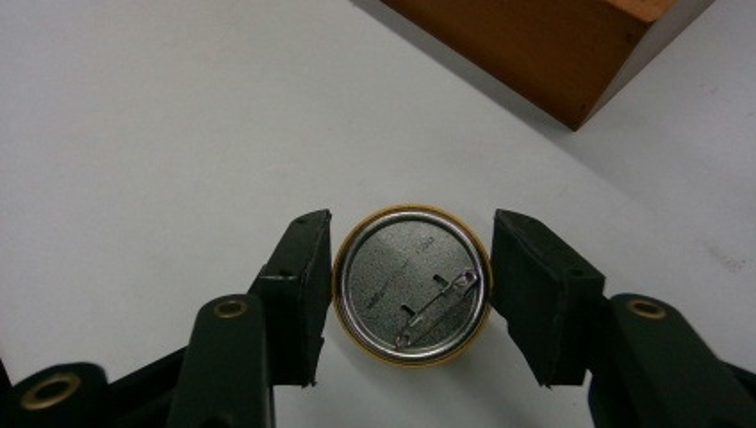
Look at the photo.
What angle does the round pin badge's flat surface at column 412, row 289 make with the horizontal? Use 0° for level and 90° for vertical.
9°.
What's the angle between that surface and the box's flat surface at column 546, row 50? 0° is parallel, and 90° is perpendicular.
84°.
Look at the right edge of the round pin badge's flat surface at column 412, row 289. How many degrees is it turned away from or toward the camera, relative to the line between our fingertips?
5° toward the camera.
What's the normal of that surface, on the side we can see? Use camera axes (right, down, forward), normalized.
(-0.08, -0.27, -0.96)
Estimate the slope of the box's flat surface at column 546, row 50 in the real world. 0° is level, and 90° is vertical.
89°.
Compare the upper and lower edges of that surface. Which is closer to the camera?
The upper edge.
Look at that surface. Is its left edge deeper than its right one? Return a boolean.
True
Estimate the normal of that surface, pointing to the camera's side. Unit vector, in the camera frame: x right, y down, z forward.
(-0.74, 0.63, -0.23)
